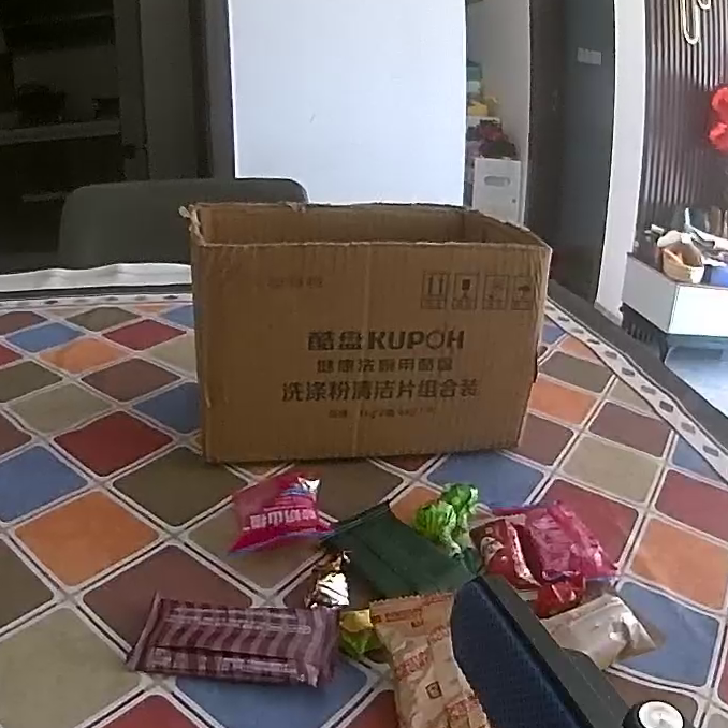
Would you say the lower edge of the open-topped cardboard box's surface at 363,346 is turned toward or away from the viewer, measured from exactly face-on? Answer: away from the viewer
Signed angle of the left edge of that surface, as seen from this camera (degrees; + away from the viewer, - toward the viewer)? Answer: -14
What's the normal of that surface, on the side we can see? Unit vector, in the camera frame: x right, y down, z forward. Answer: x=0.22, y=0.42, z=-0.88
